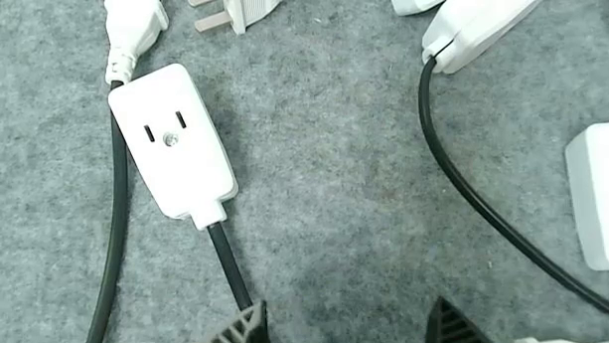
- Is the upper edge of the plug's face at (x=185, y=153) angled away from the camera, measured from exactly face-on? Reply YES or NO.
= YES
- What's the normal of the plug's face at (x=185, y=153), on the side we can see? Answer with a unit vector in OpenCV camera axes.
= [0.02, -0.16, -0.99]
